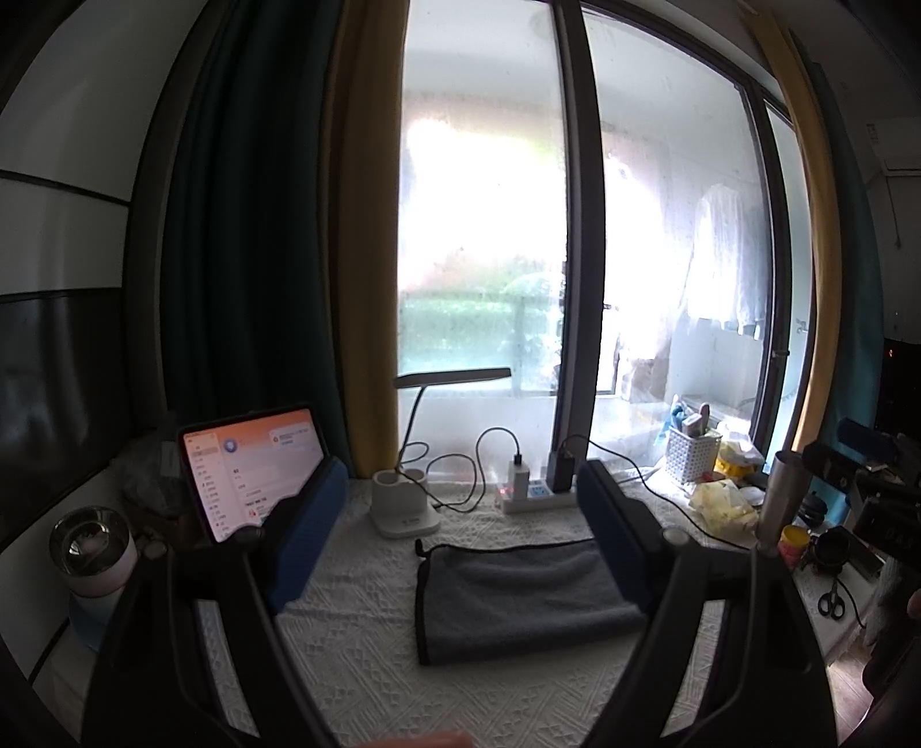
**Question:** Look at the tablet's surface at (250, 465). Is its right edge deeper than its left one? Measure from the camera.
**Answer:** yes

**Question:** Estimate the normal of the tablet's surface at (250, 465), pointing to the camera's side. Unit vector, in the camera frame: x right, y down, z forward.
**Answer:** [0.76, -0.31, -0.57]

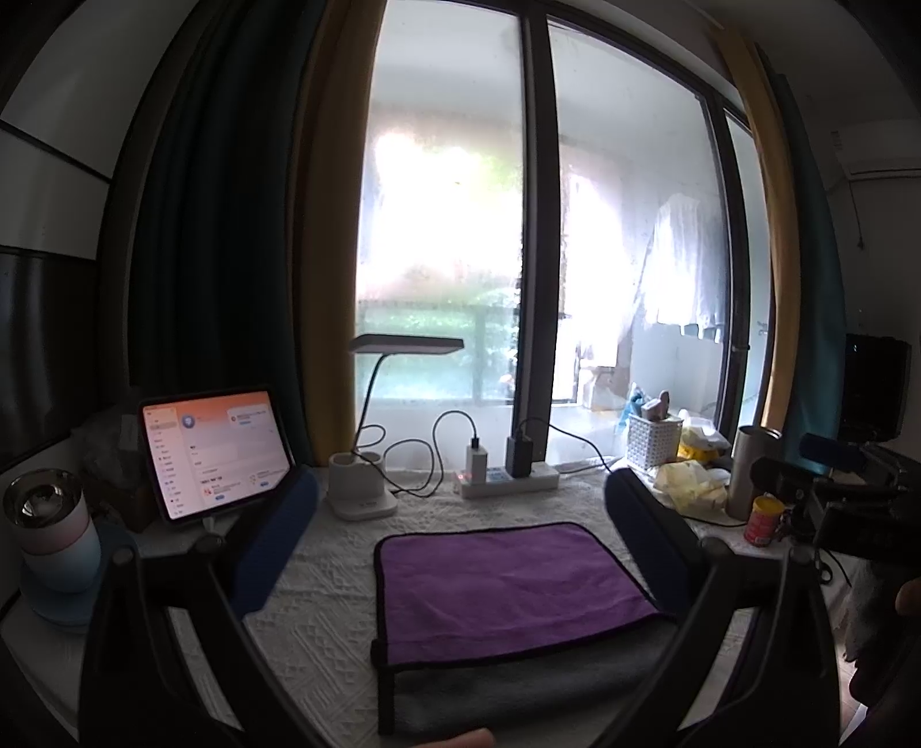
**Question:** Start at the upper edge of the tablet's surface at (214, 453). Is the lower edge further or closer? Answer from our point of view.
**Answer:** closer

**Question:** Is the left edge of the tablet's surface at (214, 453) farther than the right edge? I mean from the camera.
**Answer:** no

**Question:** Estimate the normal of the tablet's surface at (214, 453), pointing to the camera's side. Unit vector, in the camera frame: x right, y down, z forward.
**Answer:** [0.81, -0.34, -0.47]

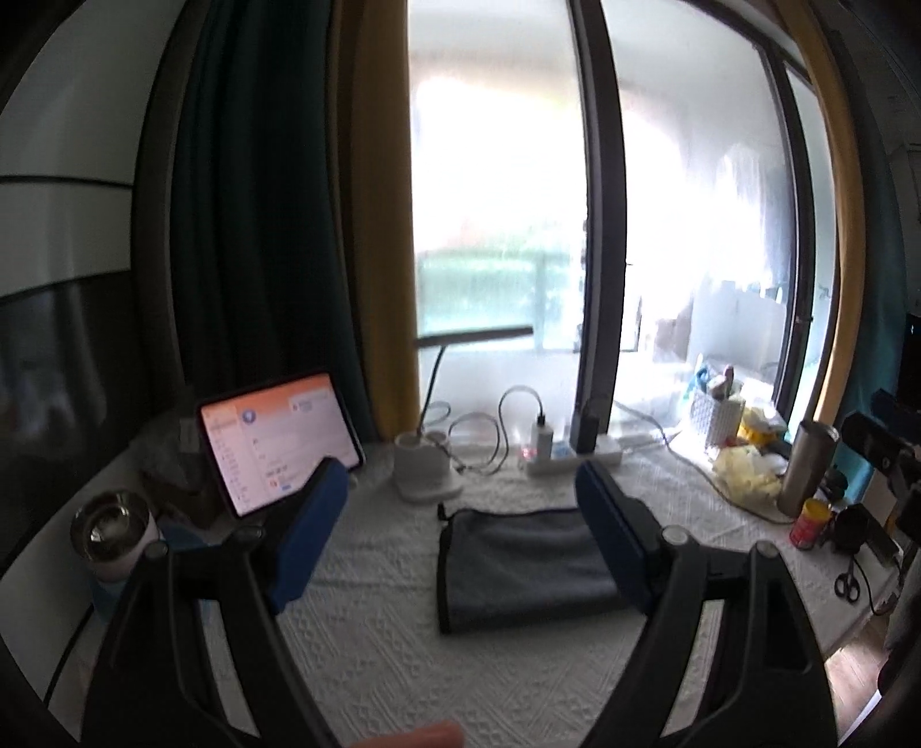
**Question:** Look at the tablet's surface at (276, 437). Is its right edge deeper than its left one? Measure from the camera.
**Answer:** yes

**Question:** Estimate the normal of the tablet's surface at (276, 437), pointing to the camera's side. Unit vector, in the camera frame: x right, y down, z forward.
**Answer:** [0.71, -0.25, -0.65]

